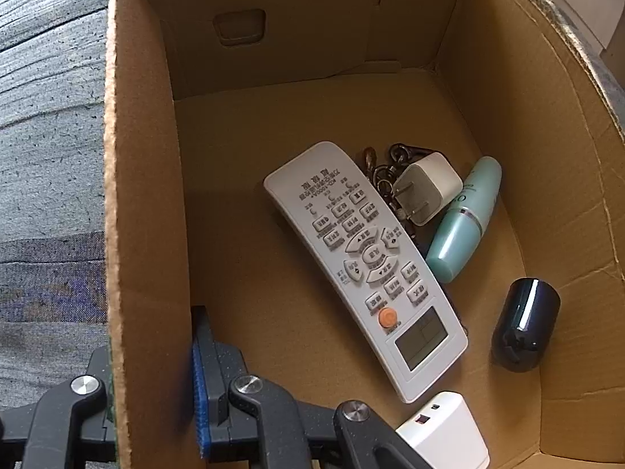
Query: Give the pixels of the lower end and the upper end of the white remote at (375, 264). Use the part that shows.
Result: (441, 382) and (293, 153)
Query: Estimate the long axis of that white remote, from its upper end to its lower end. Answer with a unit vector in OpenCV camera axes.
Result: x=0.59, y=0.80, z=-0.09
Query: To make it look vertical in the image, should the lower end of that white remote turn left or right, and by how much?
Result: turn it 33 degrees left
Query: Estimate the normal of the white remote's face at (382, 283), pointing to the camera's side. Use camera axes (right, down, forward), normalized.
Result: x=0.20, y=-0.25, z=-0.95
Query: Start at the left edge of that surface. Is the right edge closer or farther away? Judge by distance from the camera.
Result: farther away
